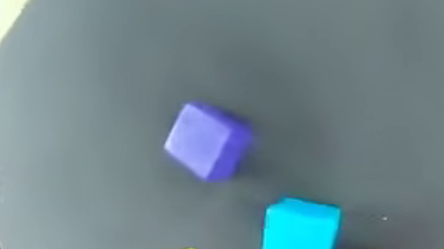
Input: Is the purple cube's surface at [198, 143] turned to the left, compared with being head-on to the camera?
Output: yes
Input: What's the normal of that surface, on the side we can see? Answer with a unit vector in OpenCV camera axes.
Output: (-0.44, -0.08, -0.89)
